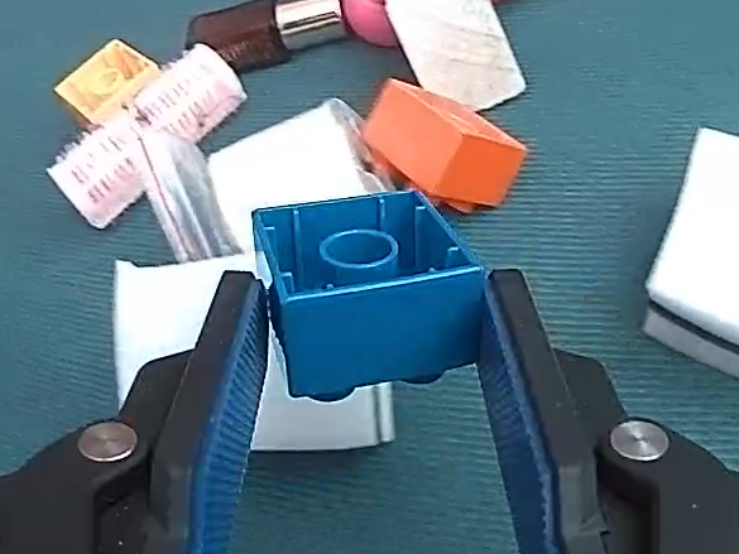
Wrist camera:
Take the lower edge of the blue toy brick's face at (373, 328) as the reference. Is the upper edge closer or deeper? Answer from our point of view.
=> Closer.
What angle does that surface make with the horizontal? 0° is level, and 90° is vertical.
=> 67°.
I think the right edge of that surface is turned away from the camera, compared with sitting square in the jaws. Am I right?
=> Yes.
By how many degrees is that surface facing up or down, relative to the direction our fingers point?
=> 2° down.
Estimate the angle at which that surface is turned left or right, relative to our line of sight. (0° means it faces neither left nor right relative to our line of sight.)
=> 12° right.
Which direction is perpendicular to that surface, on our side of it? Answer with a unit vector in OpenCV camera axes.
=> x=0.18, y=0.49, z=-0.85
